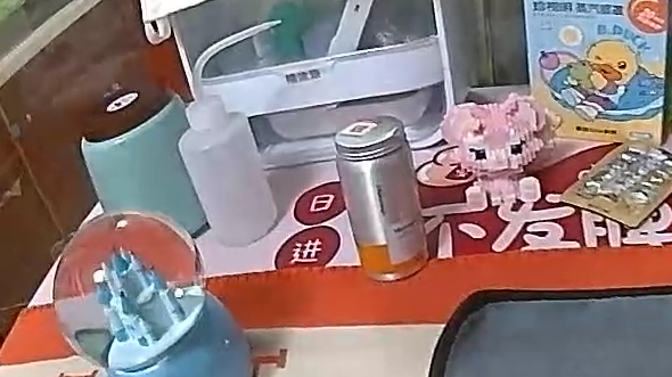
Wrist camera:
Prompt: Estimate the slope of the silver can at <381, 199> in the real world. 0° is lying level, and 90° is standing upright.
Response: 83°

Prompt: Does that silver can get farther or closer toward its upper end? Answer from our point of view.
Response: closer

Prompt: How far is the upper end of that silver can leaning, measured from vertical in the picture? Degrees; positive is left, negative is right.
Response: 13

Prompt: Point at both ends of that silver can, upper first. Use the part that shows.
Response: <364, 119> and <399, 278>

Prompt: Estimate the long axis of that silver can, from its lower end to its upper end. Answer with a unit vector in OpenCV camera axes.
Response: x=-0.24, y=-0.88, z=-0.40

